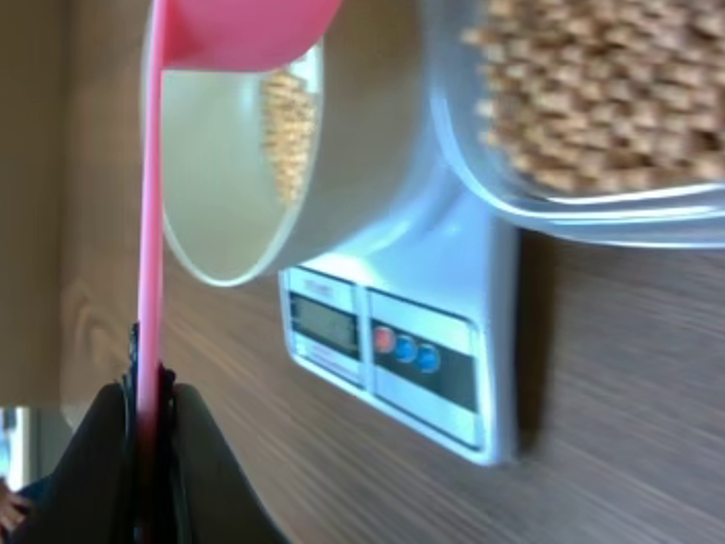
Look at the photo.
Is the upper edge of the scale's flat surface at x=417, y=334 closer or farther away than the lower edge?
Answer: closer
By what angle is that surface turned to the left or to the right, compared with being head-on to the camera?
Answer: 51 degrees to the left
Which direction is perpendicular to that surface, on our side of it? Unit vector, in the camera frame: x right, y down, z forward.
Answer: [-0.80, 0.19, -0.57]
